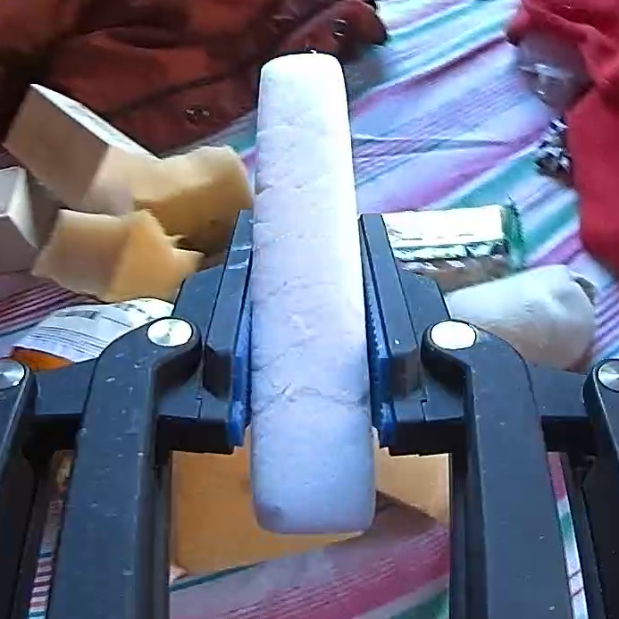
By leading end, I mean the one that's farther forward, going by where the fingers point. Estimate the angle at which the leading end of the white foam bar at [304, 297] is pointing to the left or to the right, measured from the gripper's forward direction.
1 deg left
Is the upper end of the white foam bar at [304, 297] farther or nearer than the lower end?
farther
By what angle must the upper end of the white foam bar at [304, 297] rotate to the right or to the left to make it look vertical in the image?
turn it 1 deg right
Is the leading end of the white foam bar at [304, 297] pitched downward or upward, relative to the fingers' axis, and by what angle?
33 deg up
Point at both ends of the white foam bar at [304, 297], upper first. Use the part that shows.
[301, 55] and [308, 534]
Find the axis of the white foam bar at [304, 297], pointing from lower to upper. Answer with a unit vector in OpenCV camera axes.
(-0.02, -0.95, 0.32)
